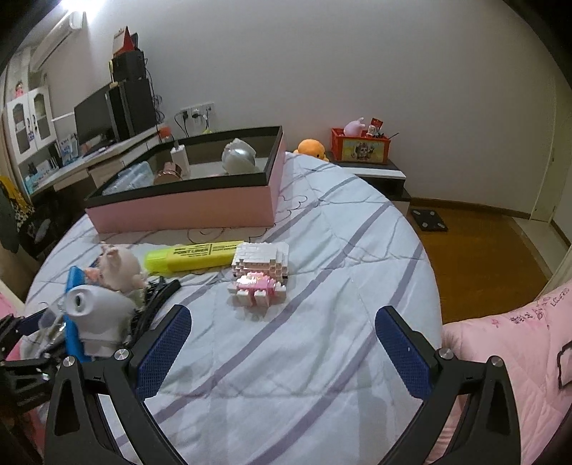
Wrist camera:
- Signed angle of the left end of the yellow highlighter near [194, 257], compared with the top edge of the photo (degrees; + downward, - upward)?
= 7
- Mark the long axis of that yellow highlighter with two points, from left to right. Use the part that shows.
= [144, 264] and [244, 251]
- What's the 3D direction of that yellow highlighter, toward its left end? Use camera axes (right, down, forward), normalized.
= [-0.99, 0.13, -0.05]
